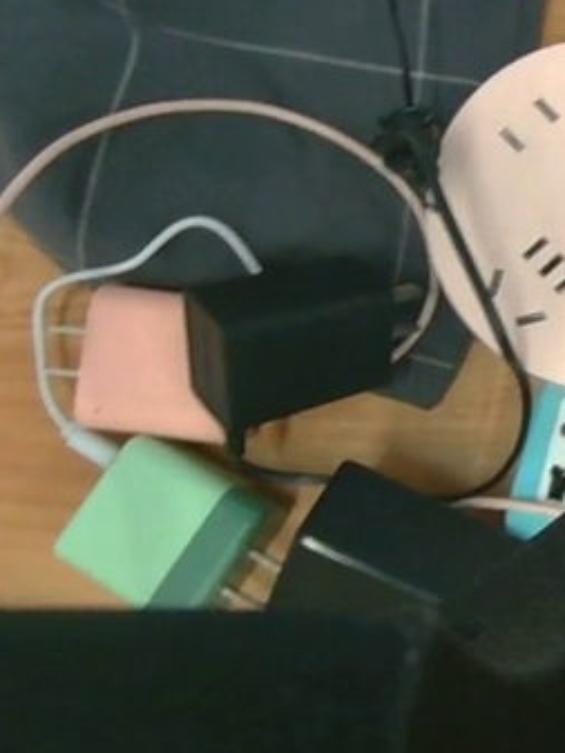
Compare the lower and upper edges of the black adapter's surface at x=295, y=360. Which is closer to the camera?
Upper.

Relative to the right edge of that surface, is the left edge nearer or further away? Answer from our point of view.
Nearer.

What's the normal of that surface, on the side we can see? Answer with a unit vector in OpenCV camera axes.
[0.38, 0.36, -0.85]

